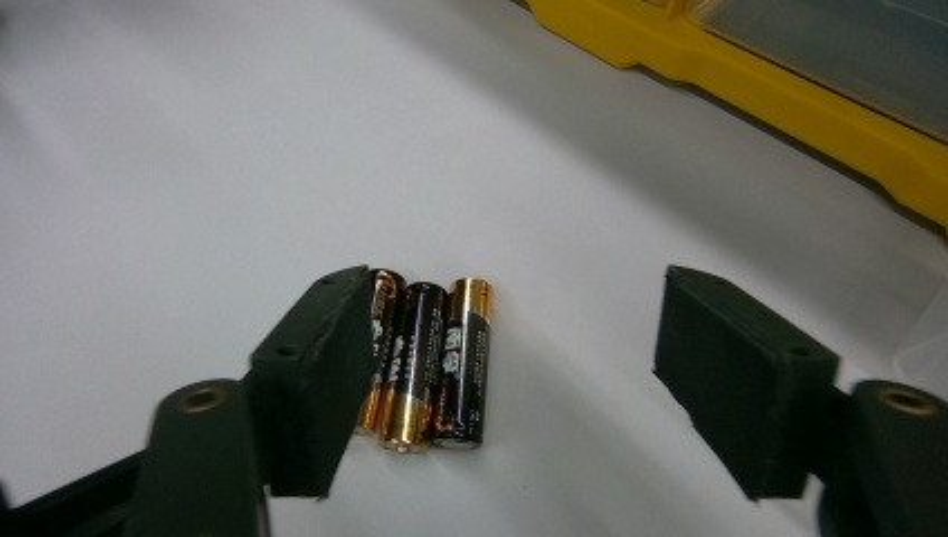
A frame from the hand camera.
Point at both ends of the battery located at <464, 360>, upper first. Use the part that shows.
<472, 278> and <455, 448>
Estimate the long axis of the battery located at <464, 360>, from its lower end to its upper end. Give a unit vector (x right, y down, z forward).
(0.09, -0.87, 0.49)
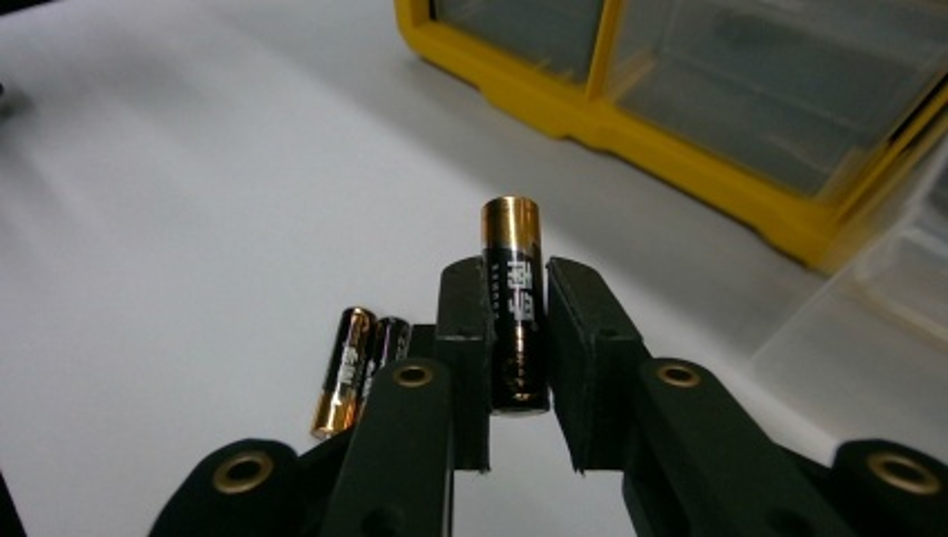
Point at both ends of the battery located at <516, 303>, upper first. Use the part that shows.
<510, 197> and <523, 412>
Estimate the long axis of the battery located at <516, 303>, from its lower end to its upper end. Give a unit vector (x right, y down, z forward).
(-0.02, -0.92, 0.39)
